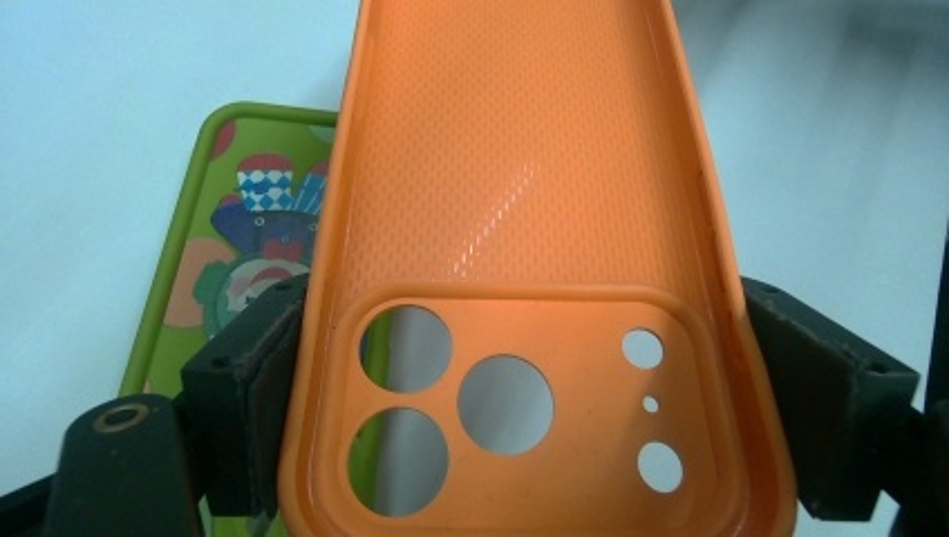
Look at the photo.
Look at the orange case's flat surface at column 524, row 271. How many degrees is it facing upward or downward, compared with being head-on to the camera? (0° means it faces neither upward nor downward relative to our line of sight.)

upward by 25°

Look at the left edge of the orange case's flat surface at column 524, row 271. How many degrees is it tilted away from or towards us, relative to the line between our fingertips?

towards us by 1°

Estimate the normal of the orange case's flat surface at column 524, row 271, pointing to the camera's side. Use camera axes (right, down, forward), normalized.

x=0.02, y=-0.43, z=-0.90

